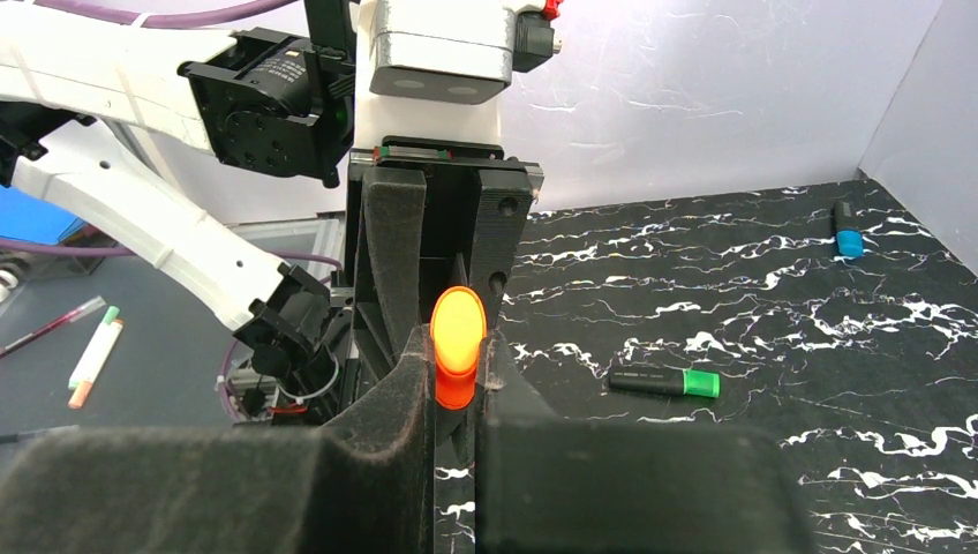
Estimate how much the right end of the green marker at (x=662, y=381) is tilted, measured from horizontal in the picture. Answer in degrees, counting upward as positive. -5
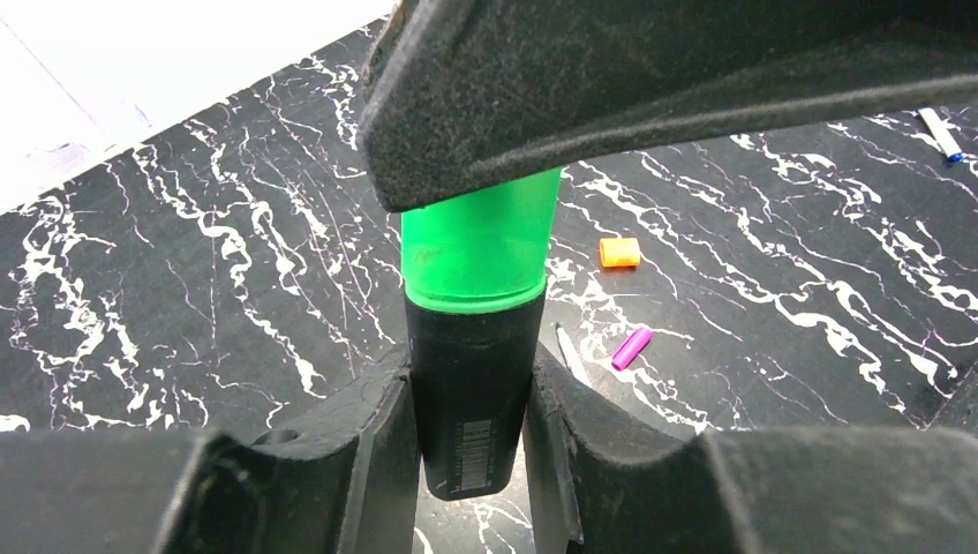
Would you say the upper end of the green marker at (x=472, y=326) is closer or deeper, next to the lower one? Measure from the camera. Closer
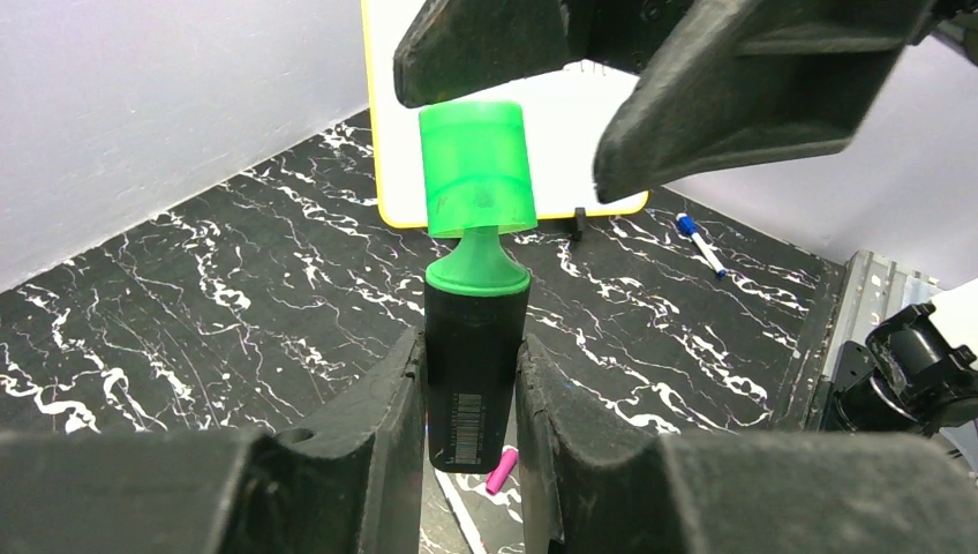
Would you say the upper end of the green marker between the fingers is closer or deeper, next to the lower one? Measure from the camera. Closer
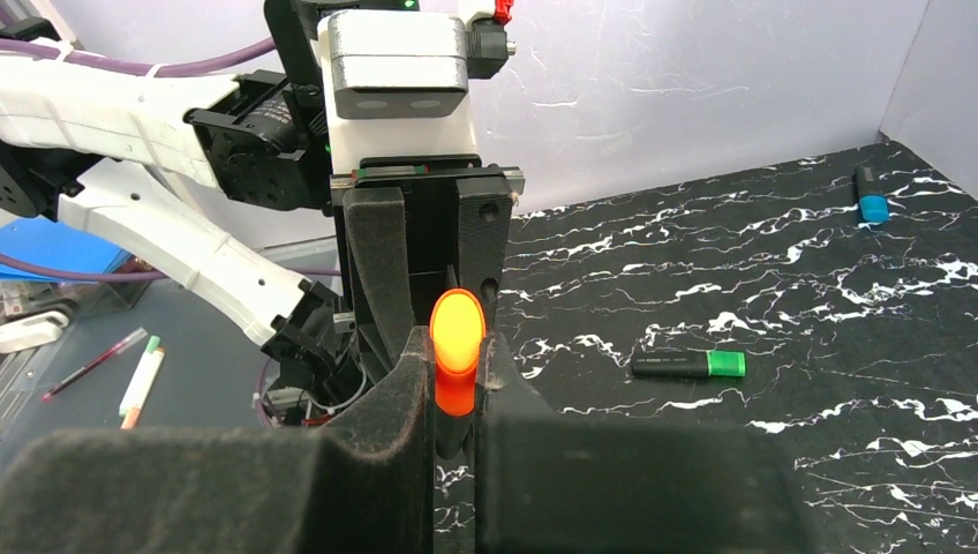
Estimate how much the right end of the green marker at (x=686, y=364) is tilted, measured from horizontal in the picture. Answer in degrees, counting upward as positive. 2
